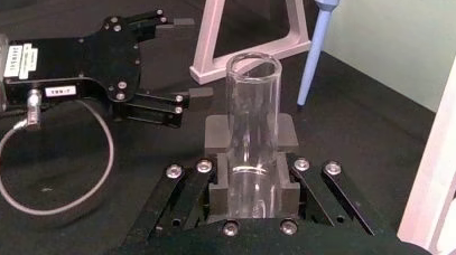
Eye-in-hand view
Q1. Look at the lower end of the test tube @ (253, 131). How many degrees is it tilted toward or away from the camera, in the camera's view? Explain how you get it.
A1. Ends: lower (255, 217); upper (252, 53)
Axis, upper to lower (right, down, forward): x=0.02, y=0.88, z=0.47
Result: 29 degrees away from the camera

